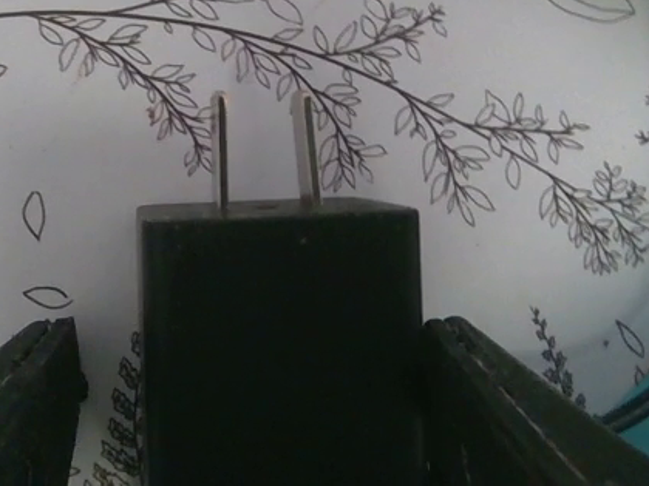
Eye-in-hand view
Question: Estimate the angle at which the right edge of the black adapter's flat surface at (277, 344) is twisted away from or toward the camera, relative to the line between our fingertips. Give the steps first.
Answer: Normal (right, down, forward): [0.27, 0.14, -0.95]
Line between the fingertips: [0.99, -0.02, 0.11]
Result: Away by 10 degrees.

